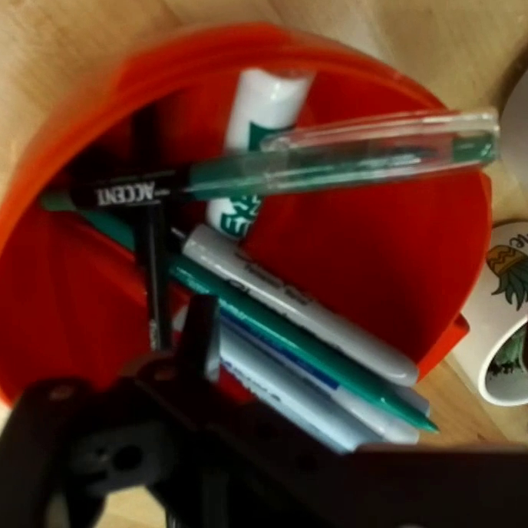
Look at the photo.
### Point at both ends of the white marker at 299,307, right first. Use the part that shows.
415,382 and 189,236

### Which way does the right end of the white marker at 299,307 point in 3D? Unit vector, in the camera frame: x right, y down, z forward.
[0.84, 0.54, -0.02]

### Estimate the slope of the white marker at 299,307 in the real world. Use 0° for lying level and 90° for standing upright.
36 degrees

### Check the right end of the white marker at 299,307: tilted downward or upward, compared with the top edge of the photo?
down

